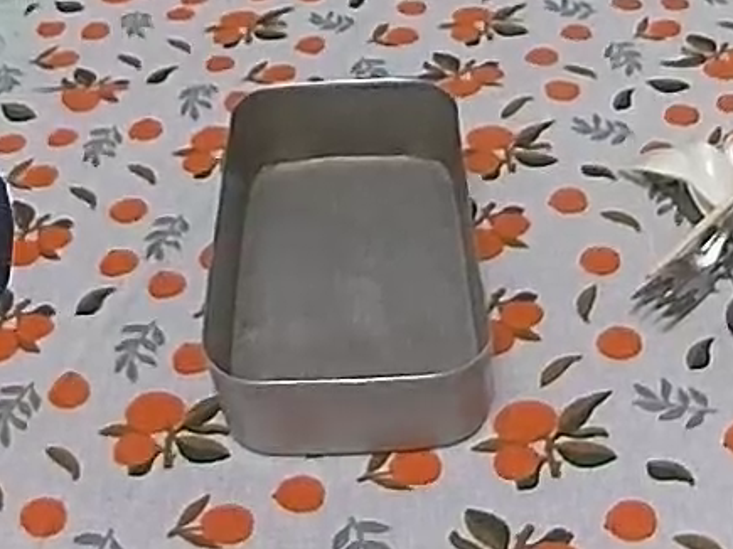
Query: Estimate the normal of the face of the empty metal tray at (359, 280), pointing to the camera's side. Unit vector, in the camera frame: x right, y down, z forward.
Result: (-0.05, -0.68, -0.73)
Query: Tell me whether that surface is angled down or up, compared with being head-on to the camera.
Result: Up
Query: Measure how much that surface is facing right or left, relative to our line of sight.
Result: 5 deg left
